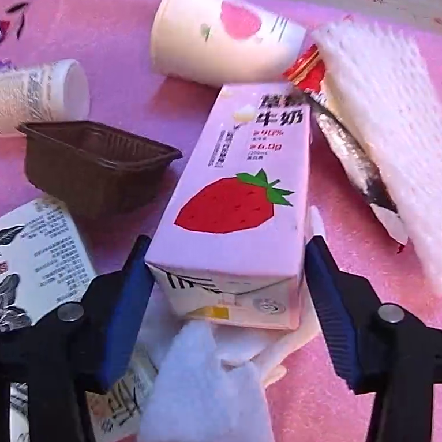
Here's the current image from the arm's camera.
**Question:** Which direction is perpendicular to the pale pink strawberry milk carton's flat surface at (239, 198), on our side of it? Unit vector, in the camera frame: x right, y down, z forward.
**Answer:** (-0.12, -0.63, -0.77)

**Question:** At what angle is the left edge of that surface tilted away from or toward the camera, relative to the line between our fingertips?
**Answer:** away by 6°

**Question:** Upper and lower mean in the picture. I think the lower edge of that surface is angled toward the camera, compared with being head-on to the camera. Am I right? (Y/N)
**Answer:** Y

